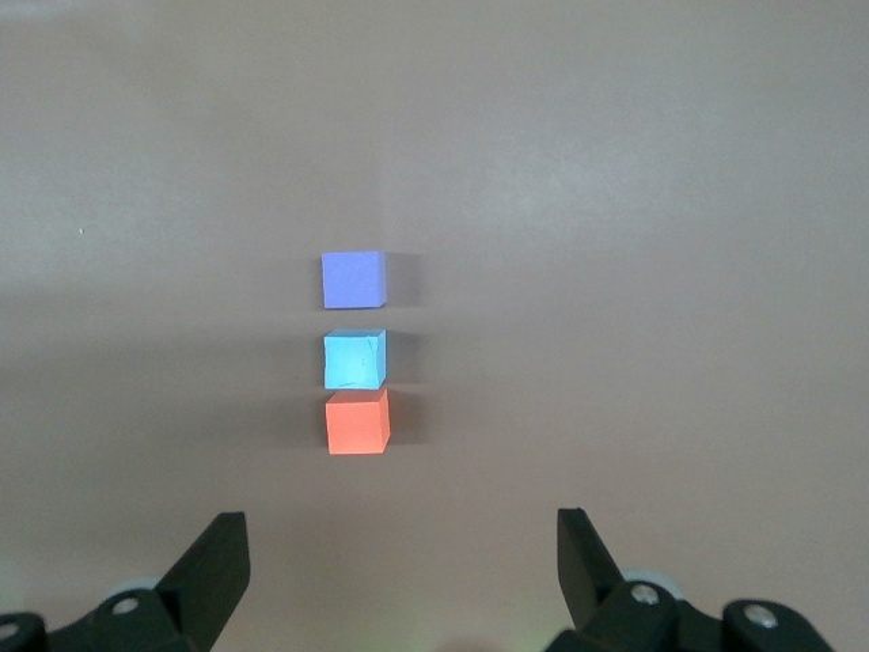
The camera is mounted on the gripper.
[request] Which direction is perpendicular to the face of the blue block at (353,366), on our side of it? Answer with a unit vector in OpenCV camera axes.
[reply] x=-0.04, y=0.12, z=-0.99
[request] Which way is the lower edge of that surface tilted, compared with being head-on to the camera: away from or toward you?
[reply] Away.
